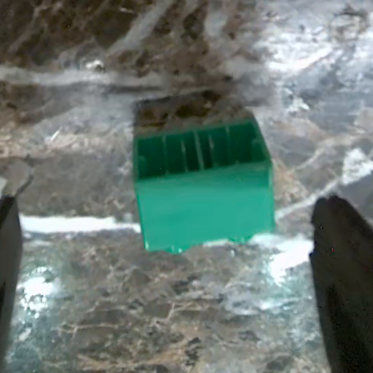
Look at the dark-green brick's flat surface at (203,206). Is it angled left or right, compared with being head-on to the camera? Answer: right
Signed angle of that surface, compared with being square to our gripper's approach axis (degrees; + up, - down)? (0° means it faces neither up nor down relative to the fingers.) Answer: 11
